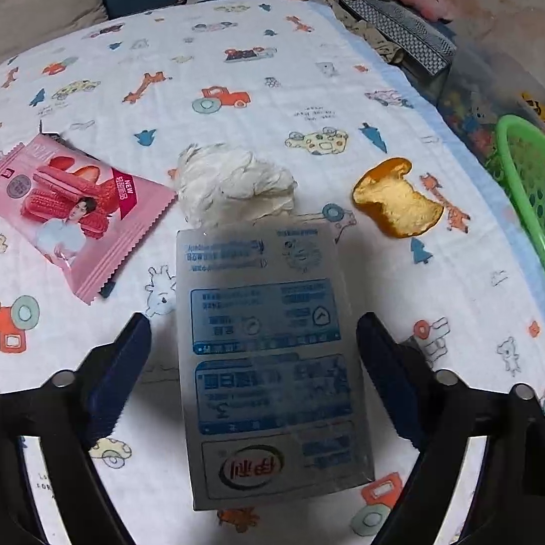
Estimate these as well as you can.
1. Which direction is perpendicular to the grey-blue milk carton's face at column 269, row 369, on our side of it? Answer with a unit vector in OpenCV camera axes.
(0.15, -0.37, -0.92)
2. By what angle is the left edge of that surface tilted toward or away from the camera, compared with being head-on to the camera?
toward the camera by 8 degrees
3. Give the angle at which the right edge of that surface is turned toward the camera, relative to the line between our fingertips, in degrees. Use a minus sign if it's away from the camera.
-4
